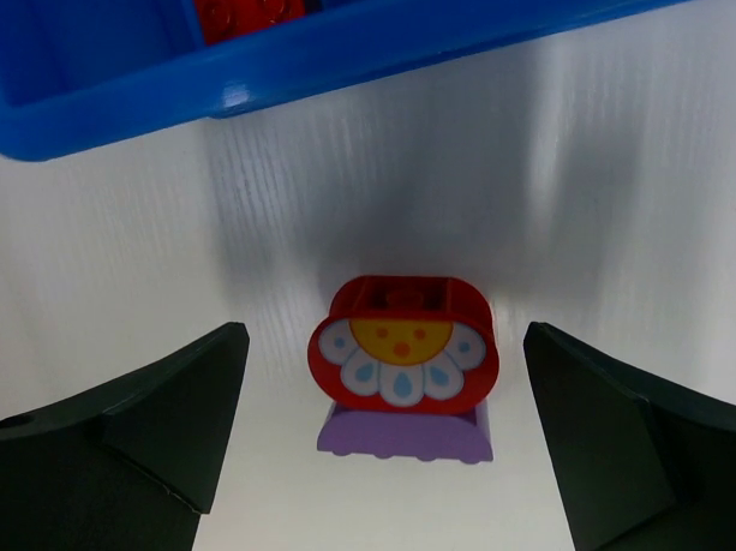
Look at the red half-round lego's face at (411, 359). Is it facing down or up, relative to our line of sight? Down
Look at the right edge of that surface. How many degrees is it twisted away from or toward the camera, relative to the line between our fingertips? 8 deg toward the camera
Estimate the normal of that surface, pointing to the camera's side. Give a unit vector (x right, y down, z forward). (-0.17, 0.34, -0.92)
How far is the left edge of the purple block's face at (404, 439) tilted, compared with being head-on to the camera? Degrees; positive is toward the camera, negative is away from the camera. -8
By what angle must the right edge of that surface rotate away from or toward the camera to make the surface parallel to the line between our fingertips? Turn it 7 deg away from the camera
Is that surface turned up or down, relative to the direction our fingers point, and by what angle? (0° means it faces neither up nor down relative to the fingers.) 28 deg up
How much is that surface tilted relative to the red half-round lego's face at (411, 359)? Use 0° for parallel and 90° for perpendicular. 1 deg
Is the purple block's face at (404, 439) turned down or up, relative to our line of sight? Down
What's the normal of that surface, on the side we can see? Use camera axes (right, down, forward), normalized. (-0.17, 0.36, -0.92)
